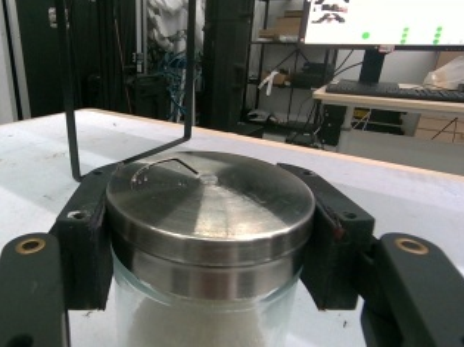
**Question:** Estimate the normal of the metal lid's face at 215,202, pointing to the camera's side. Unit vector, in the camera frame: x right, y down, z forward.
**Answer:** (0.10, -0.90, -0.42)

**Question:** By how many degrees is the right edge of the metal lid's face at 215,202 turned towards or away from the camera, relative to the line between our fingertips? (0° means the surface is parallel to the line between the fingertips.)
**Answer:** 1° away from the camera

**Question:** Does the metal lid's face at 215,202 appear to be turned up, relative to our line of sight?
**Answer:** yes

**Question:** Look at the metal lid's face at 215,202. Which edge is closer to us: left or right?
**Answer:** the left edge

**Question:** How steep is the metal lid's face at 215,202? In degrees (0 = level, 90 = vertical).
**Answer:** 4°

